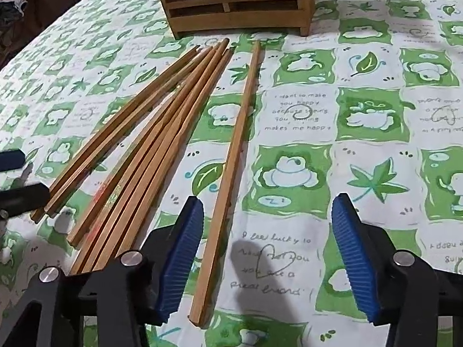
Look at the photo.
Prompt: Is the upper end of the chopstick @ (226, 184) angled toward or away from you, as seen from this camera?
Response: away

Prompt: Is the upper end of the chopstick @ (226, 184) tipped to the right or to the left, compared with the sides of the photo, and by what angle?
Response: right by 13 degrees

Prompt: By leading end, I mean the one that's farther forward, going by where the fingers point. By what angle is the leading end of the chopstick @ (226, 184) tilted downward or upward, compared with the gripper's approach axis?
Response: up by 34 degrees

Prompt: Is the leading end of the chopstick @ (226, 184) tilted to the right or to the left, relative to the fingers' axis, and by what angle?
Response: right by 8 degrees

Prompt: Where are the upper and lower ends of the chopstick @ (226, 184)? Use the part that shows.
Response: (261, 42) and (196, 326)

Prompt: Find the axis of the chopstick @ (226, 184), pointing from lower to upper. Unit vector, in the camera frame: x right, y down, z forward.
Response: (0.19, -0.84, 0.51)

